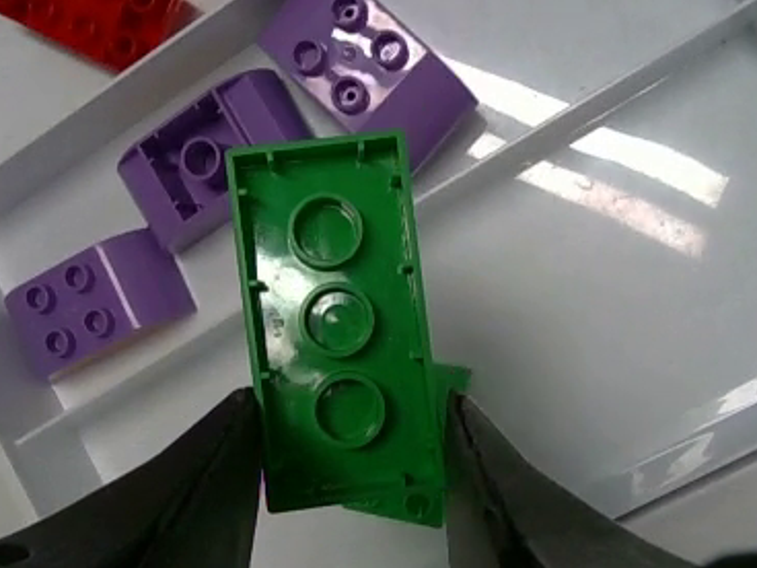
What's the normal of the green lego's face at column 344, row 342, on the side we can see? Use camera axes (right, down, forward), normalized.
[-0.04, -0.09, -1.00]
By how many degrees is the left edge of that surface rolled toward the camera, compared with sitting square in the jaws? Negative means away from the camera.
-2
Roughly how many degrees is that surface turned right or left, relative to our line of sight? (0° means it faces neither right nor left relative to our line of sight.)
Left by 5°.
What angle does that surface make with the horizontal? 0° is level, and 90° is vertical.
13°.
